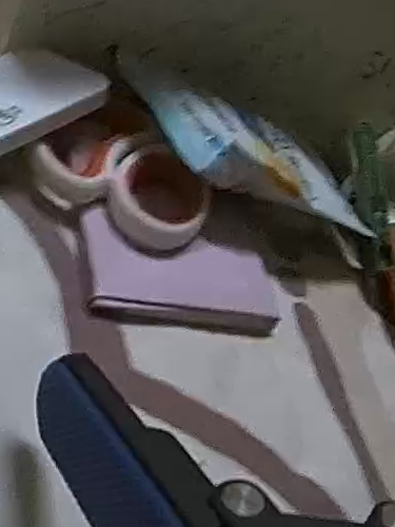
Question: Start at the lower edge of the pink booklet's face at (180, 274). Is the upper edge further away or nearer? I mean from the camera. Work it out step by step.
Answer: Normal (right, down, forward): (0.50, -0.61, -0.61)
Result: Further away.

